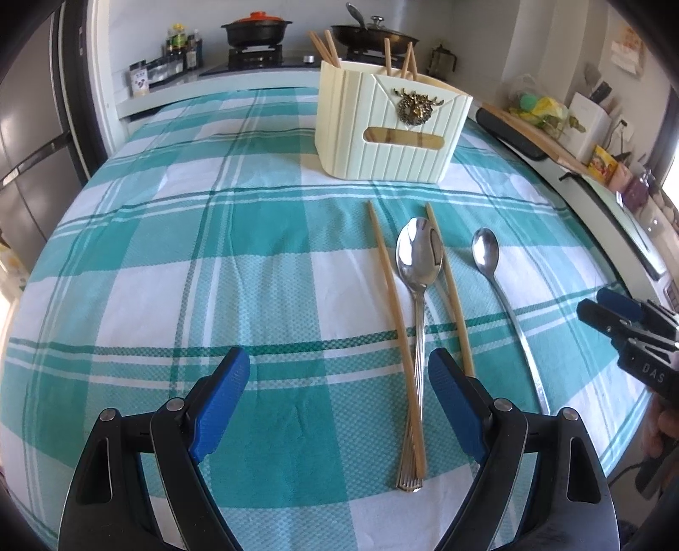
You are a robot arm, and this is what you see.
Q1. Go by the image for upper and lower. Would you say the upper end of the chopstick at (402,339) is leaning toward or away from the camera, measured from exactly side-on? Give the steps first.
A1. Ends: upper (370,200); lower (423,478)
Axis, lower to upper (right, down, forward): [-0.07, -0.79, 0.61]
Result: Away from the camera.

